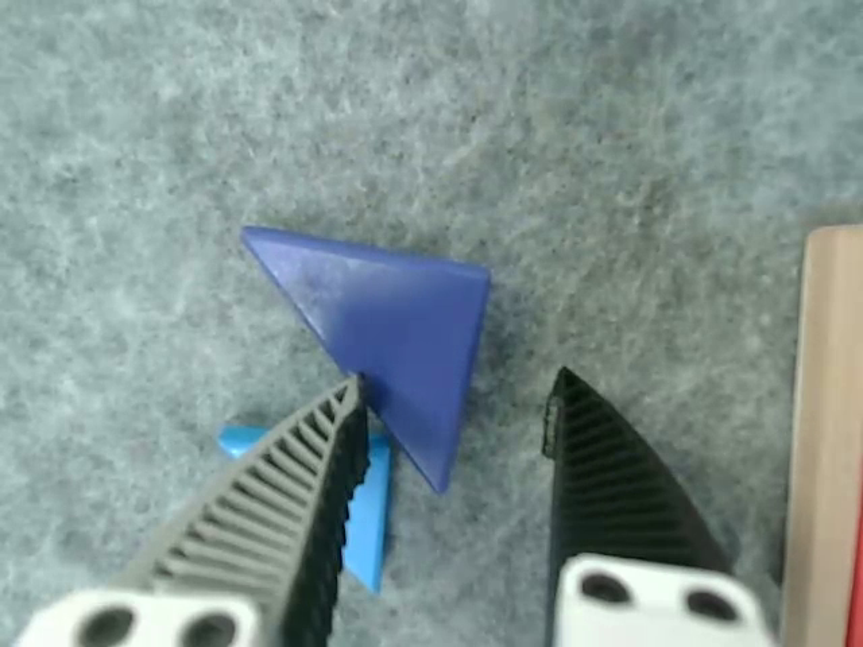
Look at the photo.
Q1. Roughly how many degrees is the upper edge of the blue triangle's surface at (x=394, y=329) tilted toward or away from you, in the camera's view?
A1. Toward me by 12 degrees.

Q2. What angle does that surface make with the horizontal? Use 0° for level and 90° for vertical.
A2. 4 degrees.

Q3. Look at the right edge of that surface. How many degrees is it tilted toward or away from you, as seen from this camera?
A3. Toward me by 5 degrees.

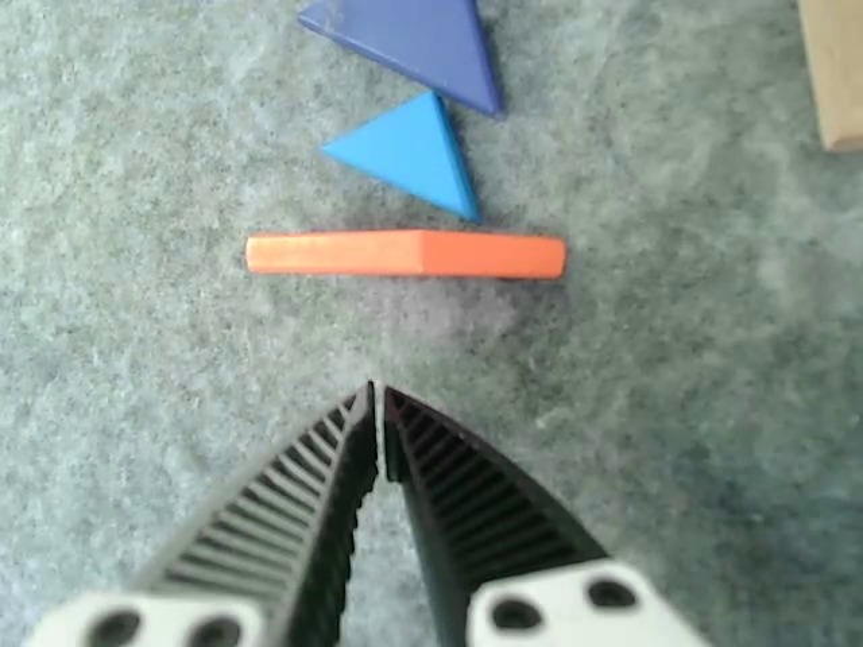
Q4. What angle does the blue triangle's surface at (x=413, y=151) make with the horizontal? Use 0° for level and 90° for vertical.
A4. 2 degrees.

